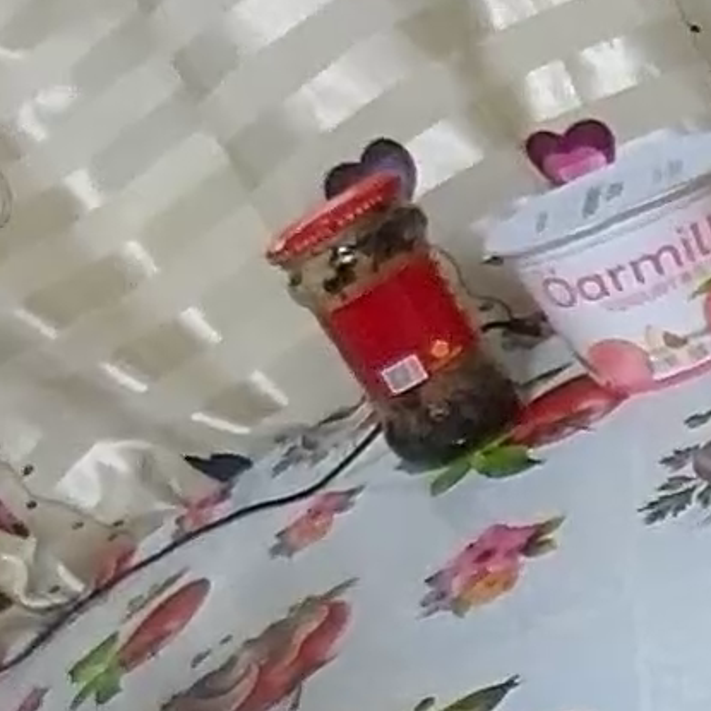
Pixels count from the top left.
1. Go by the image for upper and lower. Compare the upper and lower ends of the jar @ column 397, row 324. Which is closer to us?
the upper end
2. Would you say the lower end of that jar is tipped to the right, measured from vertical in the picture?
yes
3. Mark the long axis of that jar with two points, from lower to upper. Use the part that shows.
column 469, row 451 and column 327, row 200
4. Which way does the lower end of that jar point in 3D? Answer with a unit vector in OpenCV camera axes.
x=0.51, y=0.83, z=0.23
